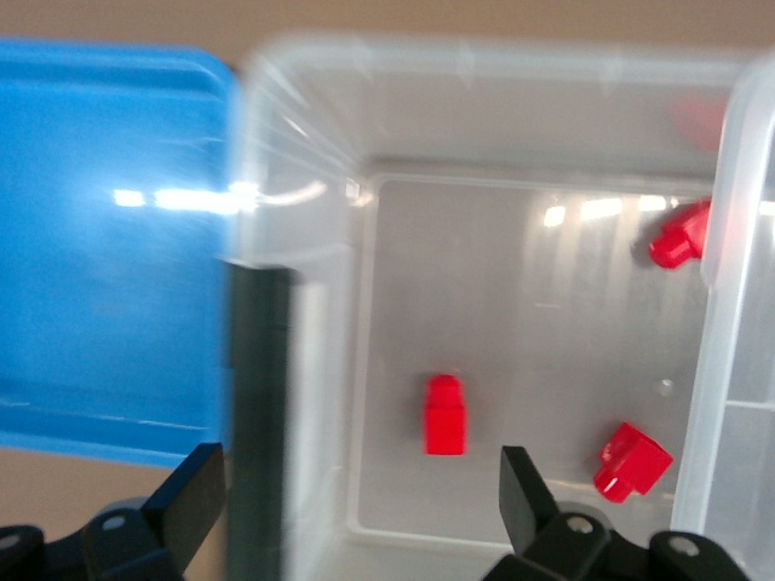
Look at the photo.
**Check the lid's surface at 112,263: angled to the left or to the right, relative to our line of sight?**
to the left

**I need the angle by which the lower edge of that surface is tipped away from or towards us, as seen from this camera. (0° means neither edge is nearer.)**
5° away from us

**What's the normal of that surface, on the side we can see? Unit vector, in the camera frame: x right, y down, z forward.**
x=-0.09, y=0.12, z=-0.99

